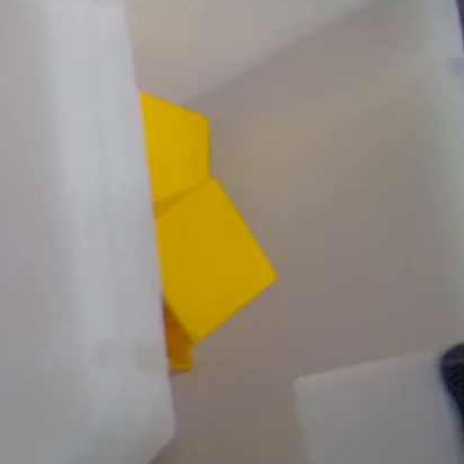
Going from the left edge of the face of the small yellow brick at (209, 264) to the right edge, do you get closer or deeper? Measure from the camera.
deeper
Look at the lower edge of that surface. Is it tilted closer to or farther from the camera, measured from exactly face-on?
closer
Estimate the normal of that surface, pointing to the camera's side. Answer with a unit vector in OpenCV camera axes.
(0.80, -0.33, -0.50)
